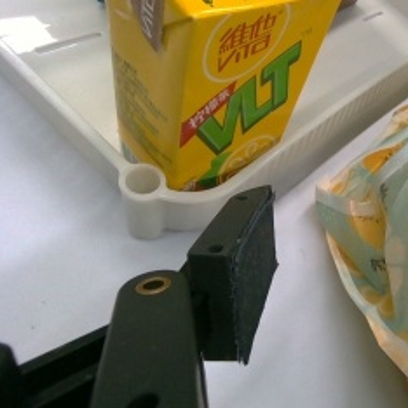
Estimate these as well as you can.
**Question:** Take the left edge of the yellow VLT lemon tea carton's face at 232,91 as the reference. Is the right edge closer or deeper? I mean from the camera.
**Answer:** Deeper.

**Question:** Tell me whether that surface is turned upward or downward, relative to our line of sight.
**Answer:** Downward.

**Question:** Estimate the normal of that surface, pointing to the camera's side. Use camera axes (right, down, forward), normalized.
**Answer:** (0.60, 0.71, -0.35)

